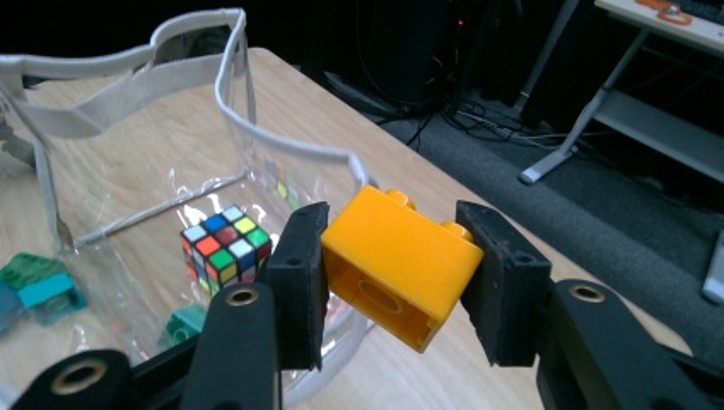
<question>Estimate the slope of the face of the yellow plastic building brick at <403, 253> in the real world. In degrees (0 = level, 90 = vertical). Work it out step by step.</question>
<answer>Normal (right, down, forward): (0.03, -0.51, -0.86)
Up: (0.17, -0.70, -0.69)
Result: 17 degrees.</answer>
